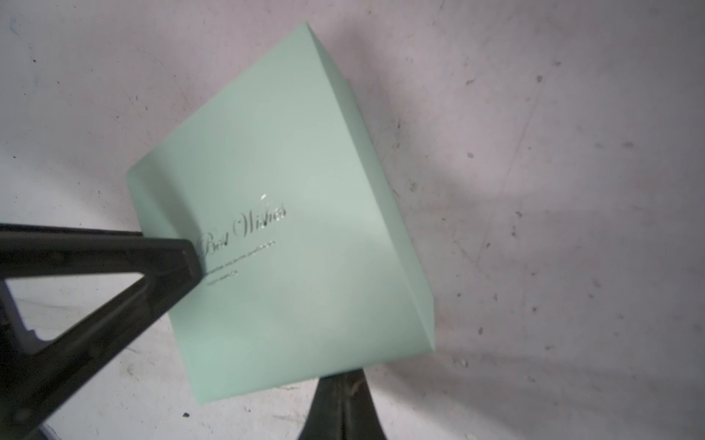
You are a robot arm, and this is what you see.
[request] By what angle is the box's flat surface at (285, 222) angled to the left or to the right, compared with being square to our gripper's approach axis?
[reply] left by 22°
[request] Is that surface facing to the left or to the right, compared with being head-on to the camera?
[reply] left
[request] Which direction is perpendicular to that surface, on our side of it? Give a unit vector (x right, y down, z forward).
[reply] x=-0.32, y=0.00, z=-0.95
